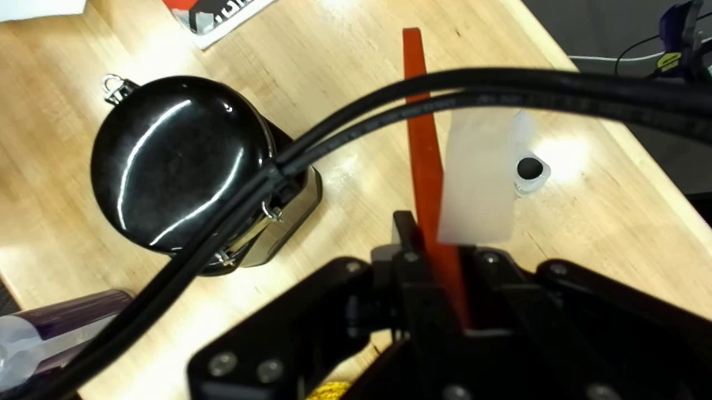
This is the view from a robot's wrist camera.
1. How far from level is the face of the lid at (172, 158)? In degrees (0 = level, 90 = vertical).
5 deg
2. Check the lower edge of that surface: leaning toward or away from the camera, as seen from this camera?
toward
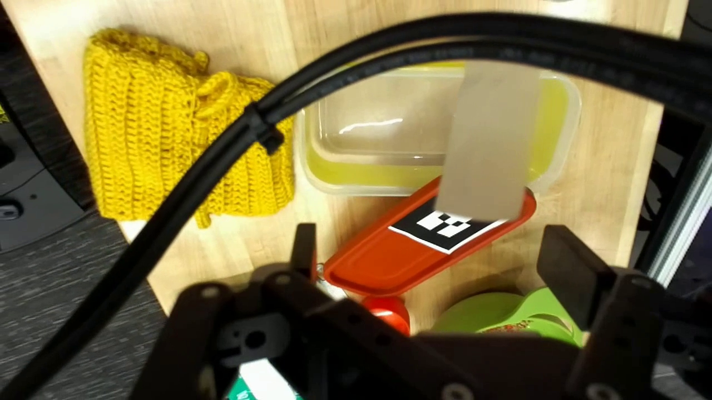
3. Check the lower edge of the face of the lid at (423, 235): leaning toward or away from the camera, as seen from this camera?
away
